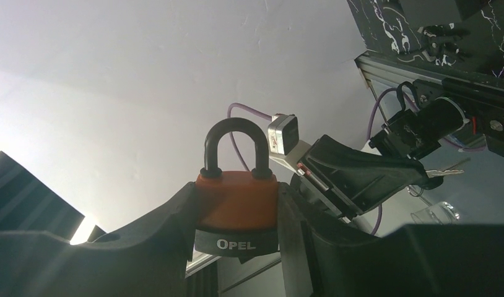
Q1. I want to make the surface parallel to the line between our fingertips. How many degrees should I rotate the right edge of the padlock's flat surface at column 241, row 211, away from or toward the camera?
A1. turn it 2° away from the camera

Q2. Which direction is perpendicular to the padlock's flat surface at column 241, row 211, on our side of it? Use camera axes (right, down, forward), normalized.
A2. [0.01, 0.02, -1.00]

